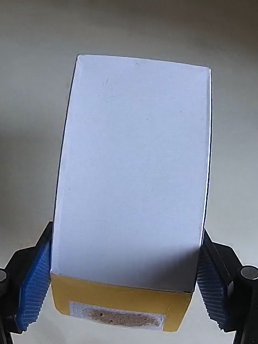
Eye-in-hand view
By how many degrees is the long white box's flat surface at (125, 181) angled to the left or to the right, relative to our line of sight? To the left by 2 deg
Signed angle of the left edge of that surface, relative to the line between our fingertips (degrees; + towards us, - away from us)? -3
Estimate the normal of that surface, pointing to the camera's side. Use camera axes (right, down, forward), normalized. x=-0.03, y=-0.04, z=-1.00
